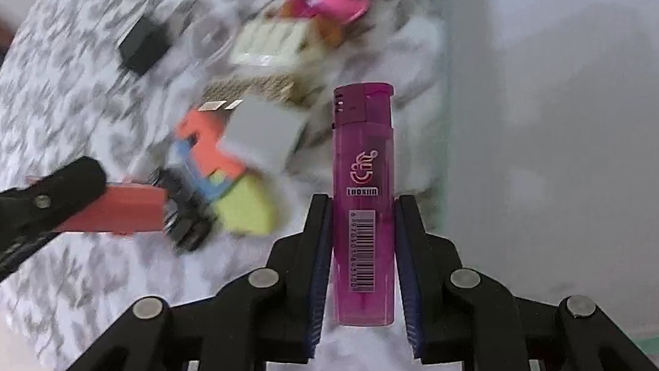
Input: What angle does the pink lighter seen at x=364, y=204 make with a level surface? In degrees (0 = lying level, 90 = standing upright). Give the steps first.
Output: Ends: upper x=361, y=82; lower x=365, y=325
Axis, lower to upper (right, down, forward): x=0.01, y=-0.99, z=0.15
Up: x=-0.38, y=-0.21, z=-0.90
Result: 4 deg.
